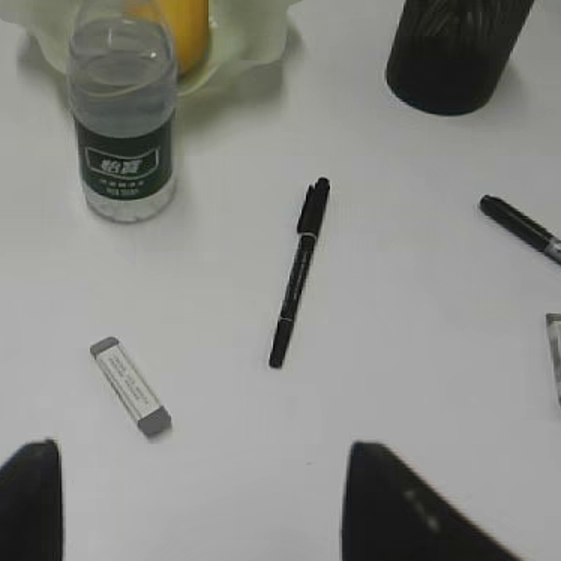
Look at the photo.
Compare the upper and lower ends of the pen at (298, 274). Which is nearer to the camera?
the lower end
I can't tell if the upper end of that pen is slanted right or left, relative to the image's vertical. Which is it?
right
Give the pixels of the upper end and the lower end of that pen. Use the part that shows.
(322, 178) and (275, 368)
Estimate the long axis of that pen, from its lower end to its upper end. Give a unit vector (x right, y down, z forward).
x=0.20, y=-0.79, z=0.58
